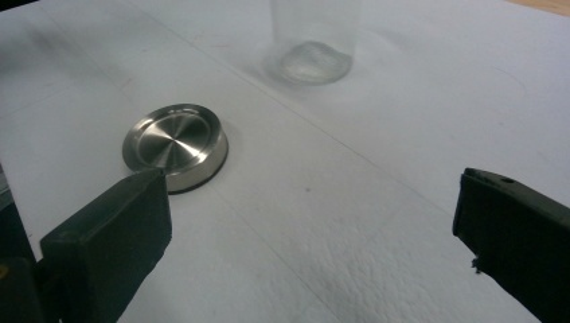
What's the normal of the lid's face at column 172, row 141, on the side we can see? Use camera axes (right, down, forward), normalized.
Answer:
x=-0.07, y=-0.60, z=-0.79
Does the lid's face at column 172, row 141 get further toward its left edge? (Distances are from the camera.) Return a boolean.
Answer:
true
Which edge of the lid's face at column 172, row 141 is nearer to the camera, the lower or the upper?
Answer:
lower
